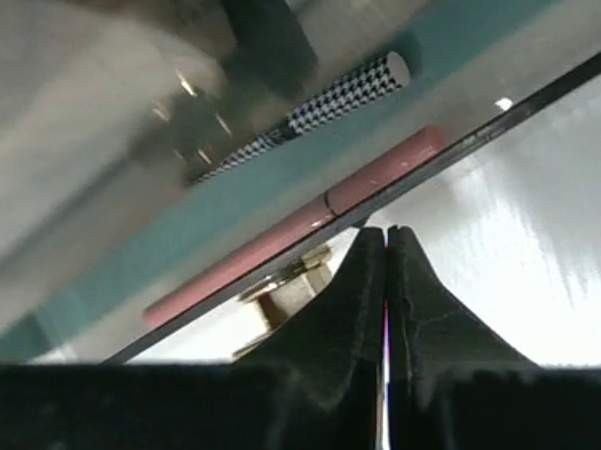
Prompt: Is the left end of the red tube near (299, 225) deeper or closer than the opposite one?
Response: deeper

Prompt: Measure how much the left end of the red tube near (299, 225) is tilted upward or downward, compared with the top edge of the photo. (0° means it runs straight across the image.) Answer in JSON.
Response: {"direction": "down", "degrees": 33}

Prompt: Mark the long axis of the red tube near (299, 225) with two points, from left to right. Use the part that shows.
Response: (145, 323) and (442, 133)

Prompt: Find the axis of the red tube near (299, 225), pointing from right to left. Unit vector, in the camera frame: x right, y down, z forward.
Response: [-0.67, 0.43, 0.60]

